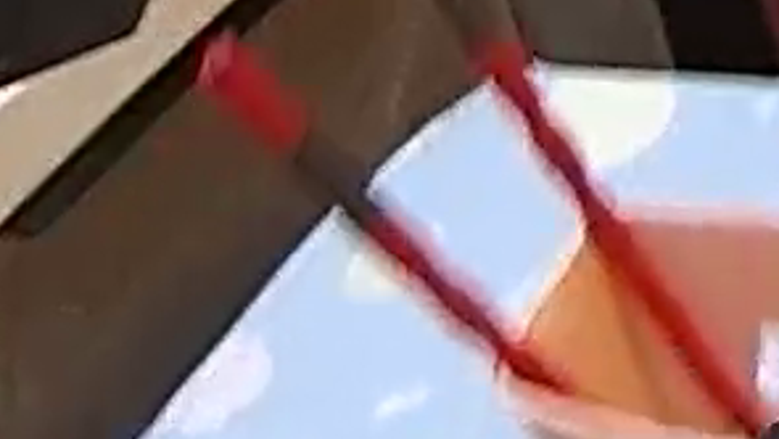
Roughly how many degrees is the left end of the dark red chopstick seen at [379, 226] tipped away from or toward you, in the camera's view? 24 deg toward
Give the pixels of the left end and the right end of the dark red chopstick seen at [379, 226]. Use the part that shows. [203, 42] and [566, 401]
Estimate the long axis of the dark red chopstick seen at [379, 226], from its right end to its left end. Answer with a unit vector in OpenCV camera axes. [-0.67, -0.63, -0.39]
